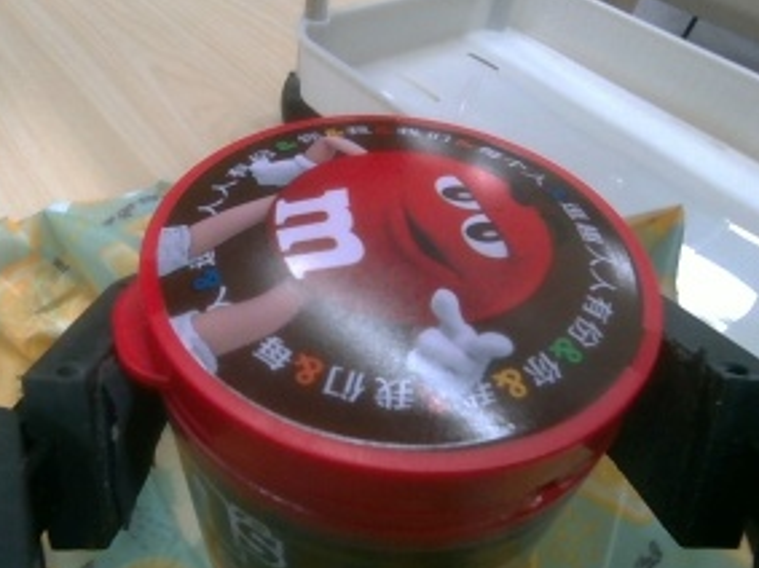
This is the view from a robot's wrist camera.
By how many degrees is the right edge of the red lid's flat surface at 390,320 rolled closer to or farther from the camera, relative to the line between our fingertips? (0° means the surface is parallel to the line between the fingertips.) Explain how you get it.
Normal (right, down, forward): [0.12, -0.67, -0.73]
Line between the fingertips: [0.99, 0.00, 0.11]
Result: Farther by 2°
